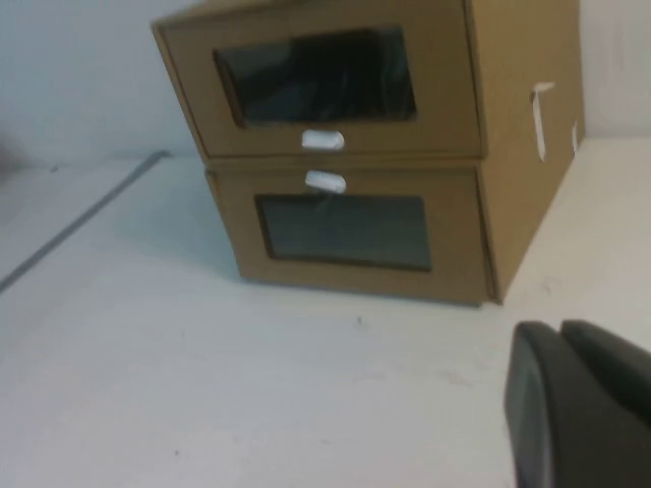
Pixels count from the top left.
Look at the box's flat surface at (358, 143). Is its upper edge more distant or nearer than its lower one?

Nearer

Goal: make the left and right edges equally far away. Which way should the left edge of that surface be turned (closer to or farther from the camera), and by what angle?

Turn it 28 degrees closer to the camera

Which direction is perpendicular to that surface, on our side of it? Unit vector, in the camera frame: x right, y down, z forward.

x=-0.45, y=0.57, z=-0.68

